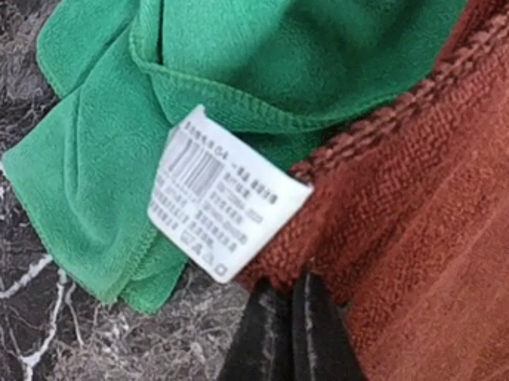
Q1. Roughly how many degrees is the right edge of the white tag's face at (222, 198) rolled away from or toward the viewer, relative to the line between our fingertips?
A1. Toward by 21 degrees.

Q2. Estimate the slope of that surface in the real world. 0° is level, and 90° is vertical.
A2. 9 degrees.

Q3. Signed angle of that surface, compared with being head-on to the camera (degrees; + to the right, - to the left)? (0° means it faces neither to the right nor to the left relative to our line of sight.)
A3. -28

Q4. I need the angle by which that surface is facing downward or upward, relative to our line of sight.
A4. Down by 4 degrees.

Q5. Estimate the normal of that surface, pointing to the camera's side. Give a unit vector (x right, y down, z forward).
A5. [-0.41, 0.05, -0.91]

